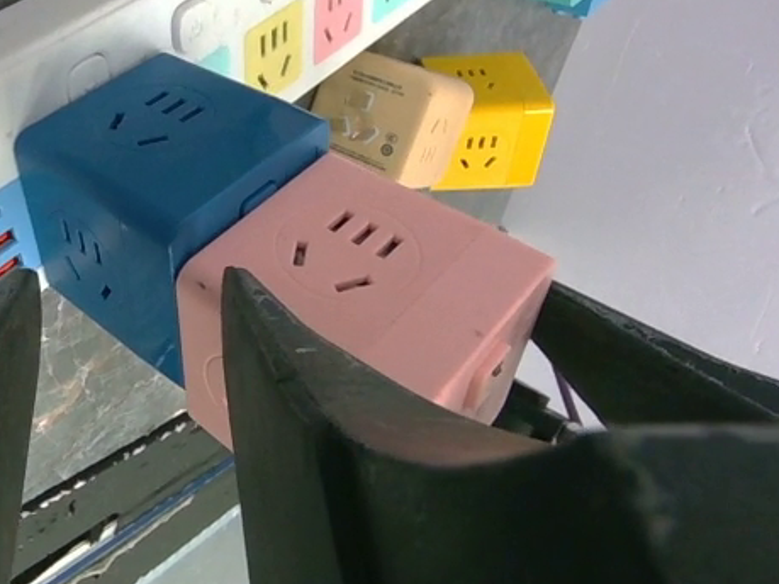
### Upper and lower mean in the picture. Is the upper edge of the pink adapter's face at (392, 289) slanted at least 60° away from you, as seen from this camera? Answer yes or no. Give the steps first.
Normal (right, down, forward): x=0.14, y=-0.65, z=-0.75
Result: no

